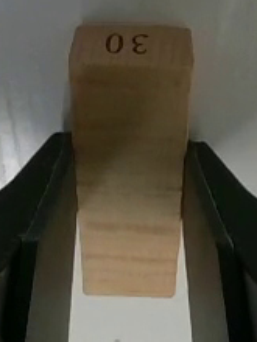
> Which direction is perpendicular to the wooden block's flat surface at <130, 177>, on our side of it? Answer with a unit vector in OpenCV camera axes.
x=-0.01, y=0.68, z=-0.74
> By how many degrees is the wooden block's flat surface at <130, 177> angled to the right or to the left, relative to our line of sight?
to the left by 1°
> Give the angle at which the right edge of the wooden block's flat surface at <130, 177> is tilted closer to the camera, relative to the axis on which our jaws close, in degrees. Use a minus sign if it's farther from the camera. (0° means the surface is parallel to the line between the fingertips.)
1
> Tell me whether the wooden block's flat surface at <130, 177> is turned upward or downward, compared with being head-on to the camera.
downward
